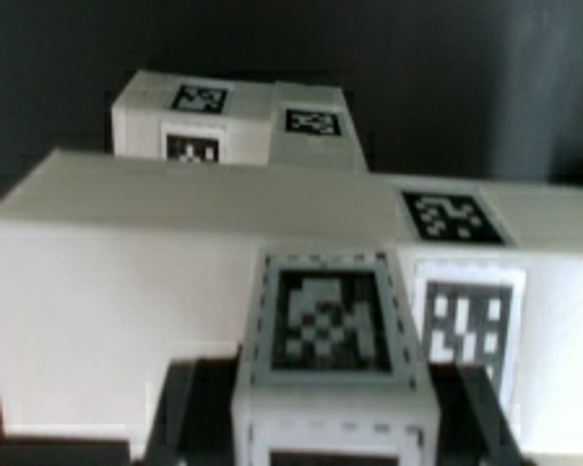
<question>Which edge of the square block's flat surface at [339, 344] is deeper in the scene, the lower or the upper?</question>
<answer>Upper</answer>
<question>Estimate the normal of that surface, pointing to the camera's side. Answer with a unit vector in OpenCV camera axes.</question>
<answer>[-0.01, -0.89, -0.46]</answer>
